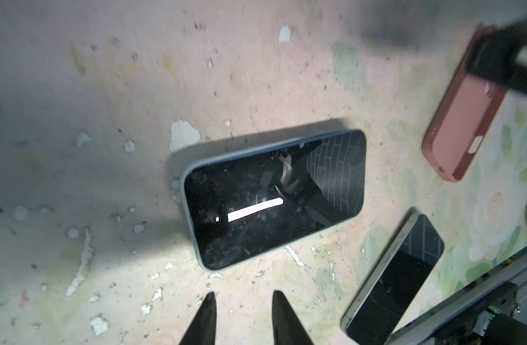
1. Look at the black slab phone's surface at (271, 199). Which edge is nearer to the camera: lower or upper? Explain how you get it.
Normal (right, down, forward): (0.44, 0.10, -0.89)
Result: Upper
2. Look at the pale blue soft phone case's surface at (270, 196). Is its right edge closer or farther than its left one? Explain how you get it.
Normal (right, down, forward): (0.44, 0.10, -0.89)
Result: Farther
